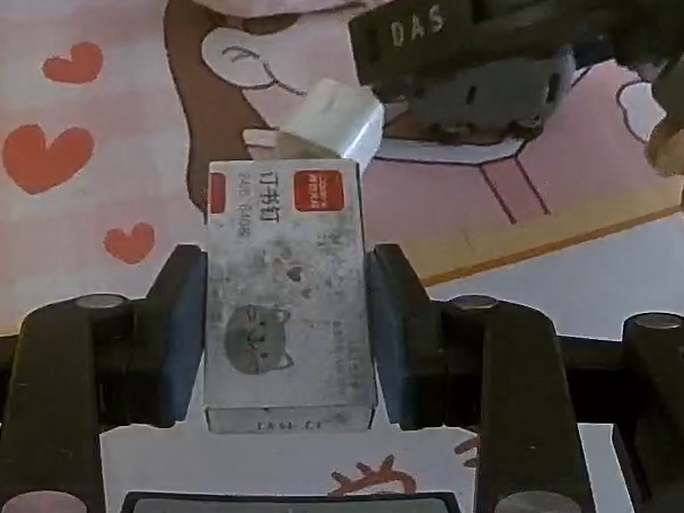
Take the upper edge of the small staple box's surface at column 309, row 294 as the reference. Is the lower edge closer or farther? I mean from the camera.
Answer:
Closer
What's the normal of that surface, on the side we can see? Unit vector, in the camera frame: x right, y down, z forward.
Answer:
(0.03, -0.35, -0.94)
